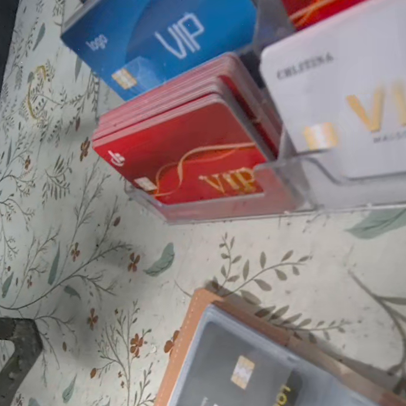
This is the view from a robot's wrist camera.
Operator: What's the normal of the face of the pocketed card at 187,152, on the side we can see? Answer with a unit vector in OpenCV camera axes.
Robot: x=-0.38, y=0.80, z=-0.47
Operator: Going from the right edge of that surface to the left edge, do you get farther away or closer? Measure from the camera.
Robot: farther away
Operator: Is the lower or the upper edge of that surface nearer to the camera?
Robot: upper
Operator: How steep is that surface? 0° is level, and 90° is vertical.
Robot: 72 deg
